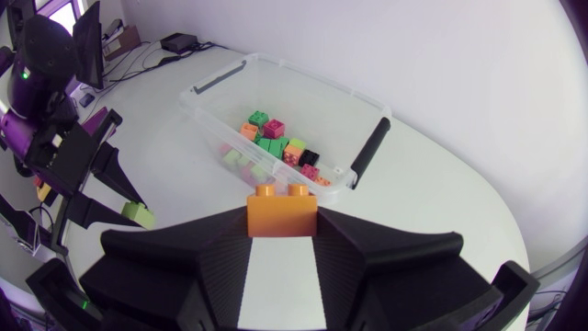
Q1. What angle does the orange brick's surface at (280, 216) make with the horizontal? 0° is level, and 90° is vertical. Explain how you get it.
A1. Normal (right, down, forward): (0.04, -0.02, -1.00)
Up: (0.04, -0.59, -0.81)
Result: 35 degrees

